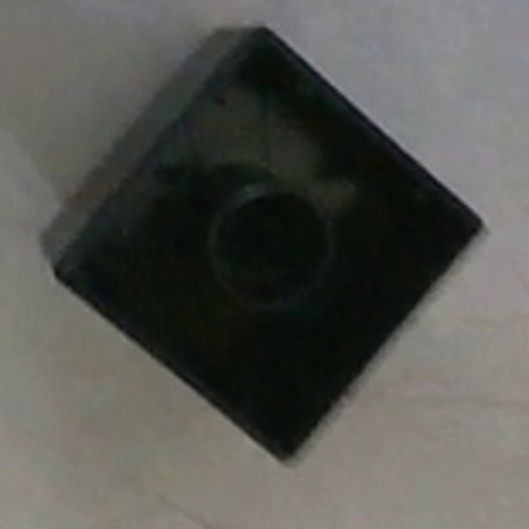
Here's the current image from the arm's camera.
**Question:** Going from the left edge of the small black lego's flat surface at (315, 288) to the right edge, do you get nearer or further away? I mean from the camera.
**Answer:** further away

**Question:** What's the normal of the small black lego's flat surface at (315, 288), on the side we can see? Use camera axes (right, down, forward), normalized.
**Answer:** x=0.21, y=0.13, z=-0.97

